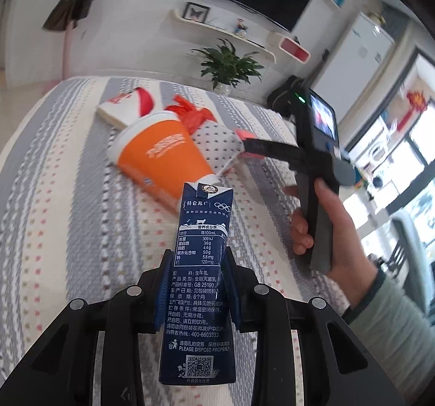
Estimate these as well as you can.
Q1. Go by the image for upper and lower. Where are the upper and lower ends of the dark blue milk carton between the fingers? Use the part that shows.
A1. (x=206, y=180) and (x=193, y=388)

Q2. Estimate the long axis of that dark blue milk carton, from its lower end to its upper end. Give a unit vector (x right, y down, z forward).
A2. [0.00, -0.78, 0.62]

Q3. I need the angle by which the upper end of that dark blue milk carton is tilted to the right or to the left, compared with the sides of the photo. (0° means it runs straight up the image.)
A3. 3° right

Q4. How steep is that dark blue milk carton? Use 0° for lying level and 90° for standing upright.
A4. 1°

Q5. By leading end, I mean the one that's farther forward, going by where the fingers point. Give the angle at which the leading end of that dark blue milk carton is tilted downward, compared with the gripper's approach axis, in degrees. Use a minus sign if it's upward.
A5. -37

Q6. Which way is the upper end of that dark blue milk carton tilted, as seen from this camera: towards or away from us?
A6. away

